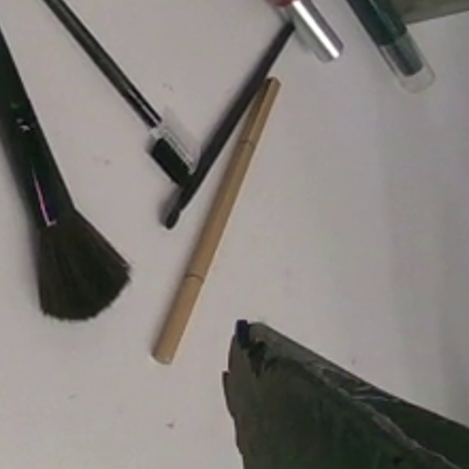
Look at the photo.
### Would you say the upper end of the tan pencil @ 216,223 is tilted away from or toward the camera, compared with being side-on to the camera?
away

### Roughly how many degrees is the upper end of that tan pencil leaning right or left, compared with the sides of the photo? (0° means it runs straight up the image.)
21 degrees right

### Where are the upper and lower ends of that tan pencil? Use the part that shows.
272,78 and 161,362

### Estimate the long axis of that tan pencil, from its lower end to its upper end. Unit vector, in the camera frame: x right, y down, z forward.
x=0.30, y=-0.82, z=0.48

